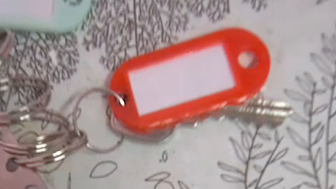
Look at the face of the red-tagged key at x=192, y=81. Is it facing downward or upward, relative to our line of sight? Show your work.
Normal (right, down, forward): (0.06, -0.46, -0.88)
Result: Upward.
